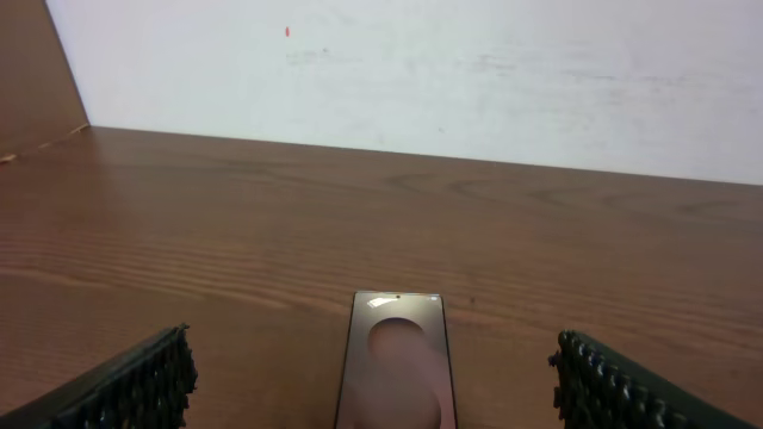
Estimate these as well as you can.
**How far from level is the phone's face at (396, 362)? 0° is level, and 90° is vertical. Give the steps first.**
Normal (right, down, forward): (0.05, -0.84, -0.54)
Up: (0.06, -0.84, -0.53)
Result: 1 degree

